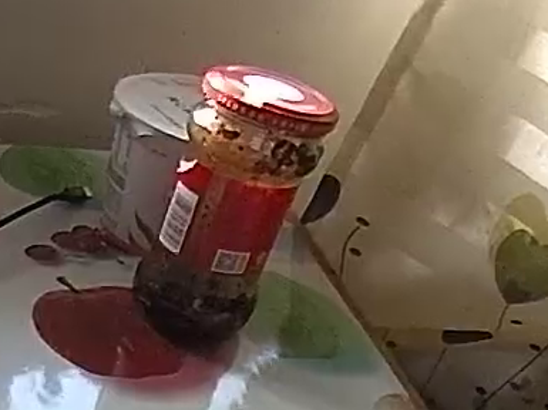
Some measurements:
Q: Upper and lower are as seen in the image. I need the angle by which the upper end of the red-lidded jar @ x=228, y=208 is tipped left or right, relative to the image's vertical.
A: 22 degrees right
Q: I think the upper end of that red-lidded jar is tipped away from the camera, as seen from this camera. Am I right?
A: No
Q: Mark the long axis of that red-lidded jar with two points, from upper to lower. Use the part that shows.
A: x=284, y=75 and x=178, y=343
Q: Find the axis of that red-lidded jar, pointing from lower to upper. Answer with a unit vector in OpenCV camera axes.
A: (0.34, -0.86, -0.39)
